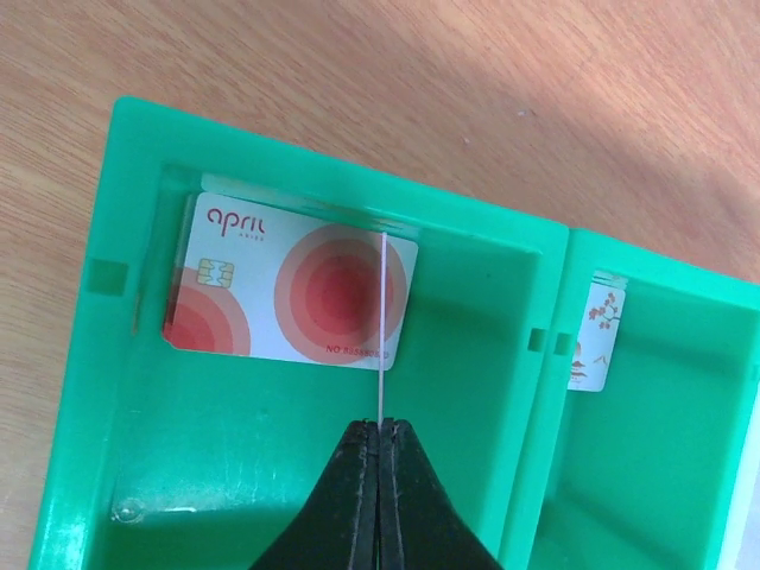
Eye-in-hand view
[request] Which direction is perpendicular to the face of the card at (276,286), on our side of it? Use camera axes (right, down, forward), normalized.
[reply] (0.41, 0.16, -0.90)
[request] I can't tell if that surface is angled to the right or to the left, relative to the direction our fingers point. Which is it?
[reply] to the right
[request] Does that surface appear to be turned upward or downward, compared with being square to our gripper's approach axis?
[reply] upward
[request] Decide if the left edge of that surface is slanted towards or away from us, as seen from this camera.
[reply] towards us
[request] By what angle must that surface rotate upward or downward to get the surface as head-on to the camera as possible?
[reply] turn it 10 degrees upward
